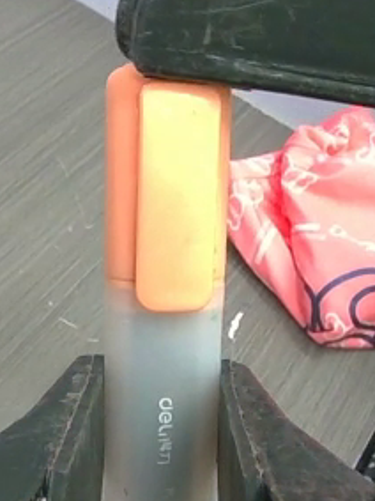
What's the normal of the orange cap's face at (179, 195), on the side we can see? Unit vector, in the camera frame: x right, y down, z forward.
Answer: (0.22, 0.15, -0.97)
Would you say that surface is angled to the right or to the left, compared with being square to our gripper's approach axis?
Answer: Right
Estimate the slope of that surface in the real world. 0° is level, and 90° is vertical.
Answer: 47 degrees
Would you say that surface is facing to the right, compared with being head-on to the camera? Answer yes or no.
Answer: Yes
